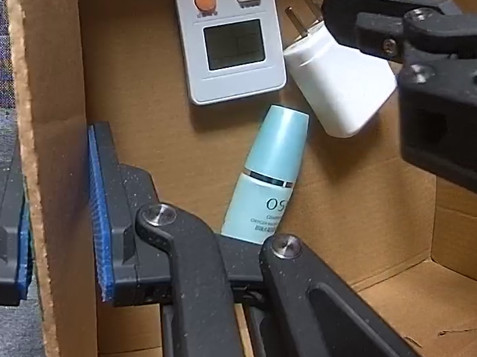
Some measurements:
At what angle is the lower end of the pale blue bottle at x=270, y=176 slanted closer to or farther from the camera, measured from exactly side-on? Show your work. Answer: Ends: lower x=245, y=242; upper x=291, y=108
Axis, upper to lower (right, down, forward): x=-0.32, y=0.95, z=0.06
Result: farther by 2 degrees
